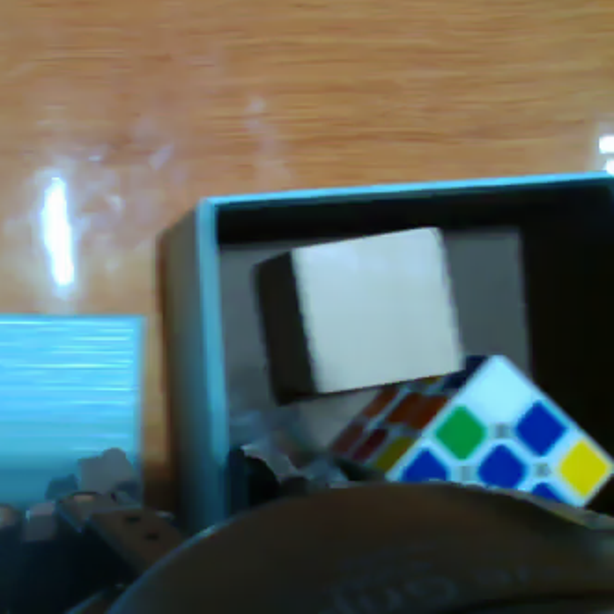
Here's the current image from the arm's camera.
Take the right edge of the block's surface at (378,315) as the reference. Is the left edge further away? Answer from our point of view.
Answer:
Nope
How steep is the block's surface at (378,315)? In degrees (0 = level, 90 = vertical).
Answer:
1°
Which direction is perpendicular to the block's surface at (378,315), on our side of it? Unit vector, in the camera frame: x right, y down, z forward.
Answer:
x=0.30, y=-0.04, z=-0.95
